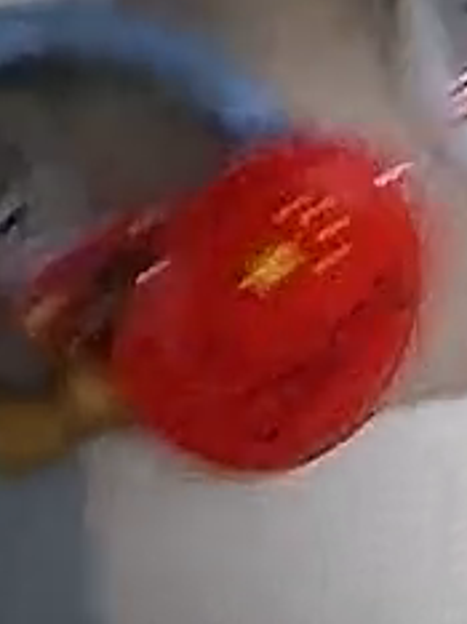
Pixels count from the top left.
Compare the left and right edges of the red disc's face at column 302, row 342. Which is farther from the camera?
The right edge.
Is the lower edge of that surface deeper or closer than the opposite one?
Deeper.
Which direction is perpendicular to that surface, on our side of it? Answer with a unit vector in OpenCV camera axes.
[0.59, 0.29, -0.75]
